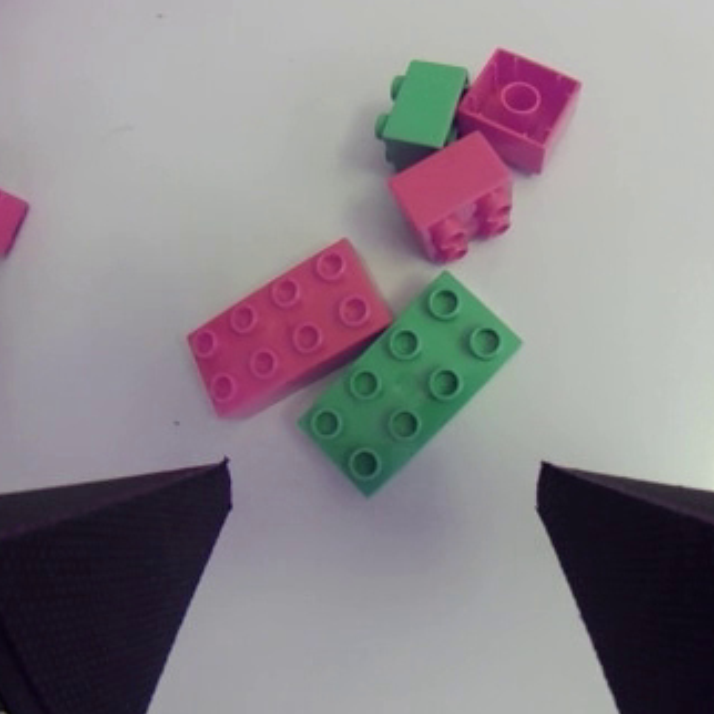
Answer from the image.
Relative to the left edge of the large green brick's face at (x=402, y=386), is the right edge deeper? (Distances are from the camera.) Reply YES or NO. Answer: NO
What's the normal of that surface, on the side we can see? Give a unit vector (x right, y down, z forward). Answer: [-0.24, -0.11, -0.96]
